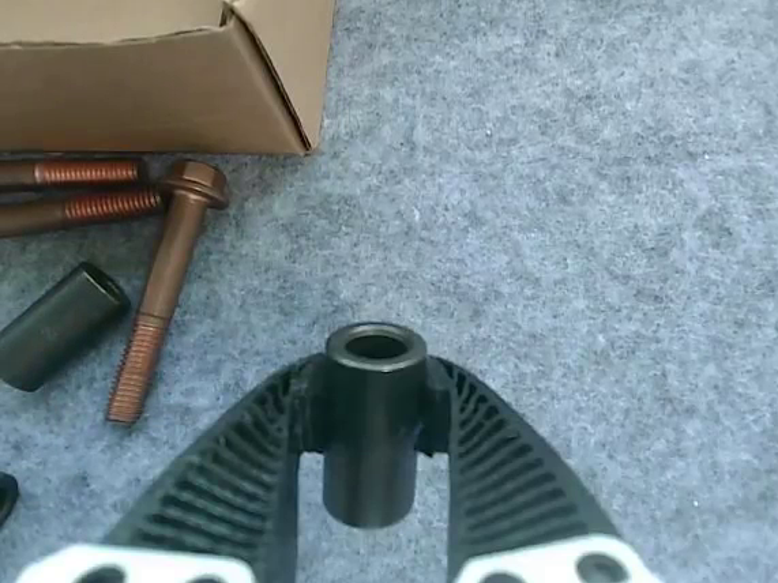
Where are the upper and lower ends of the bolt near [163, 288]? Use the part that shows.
[201, 163] and [122, 423]
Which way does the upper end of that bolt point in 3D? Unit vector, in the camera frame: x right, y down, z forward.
x=0.21, y=-0.97, z=0.14
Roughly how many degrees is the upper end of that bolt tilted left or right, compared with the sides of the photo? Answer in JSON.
{"direction": "right", "degrees": 17}
